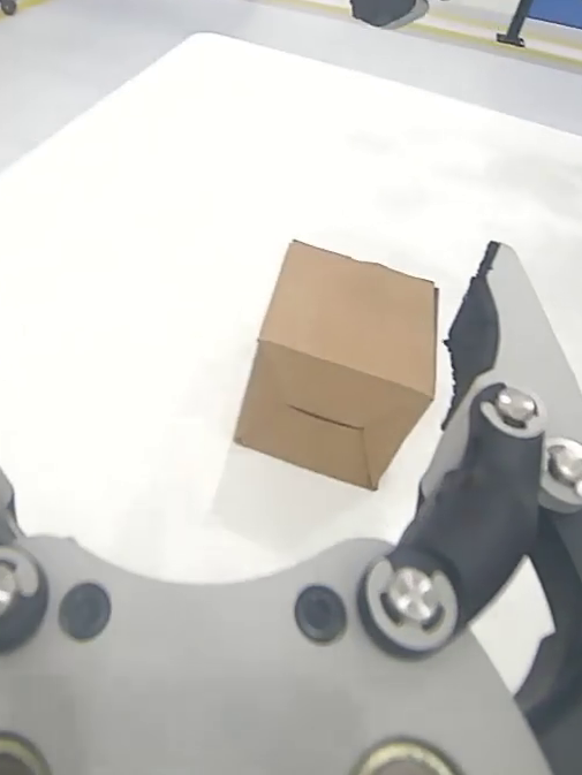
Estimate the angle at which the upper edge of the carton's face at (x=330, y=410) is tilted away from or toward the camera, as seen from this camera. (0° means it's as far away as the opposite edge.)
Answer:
toward by 52°
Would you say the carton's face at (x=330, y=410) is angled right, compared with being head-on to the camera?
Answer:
no
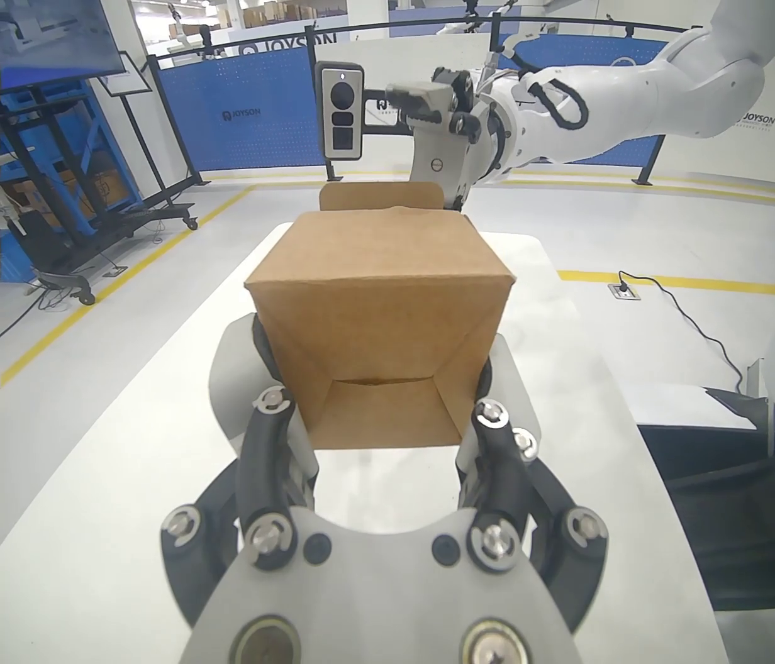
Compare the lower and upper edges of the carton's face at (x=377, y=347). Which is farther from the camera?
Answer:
lower
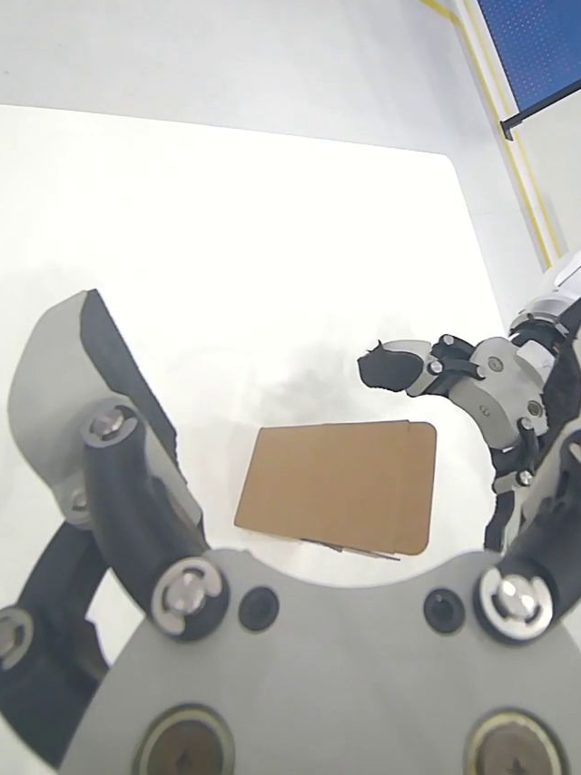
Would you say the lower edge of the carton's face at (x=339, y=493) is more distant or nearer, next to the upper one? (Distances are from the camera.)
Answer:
nearer
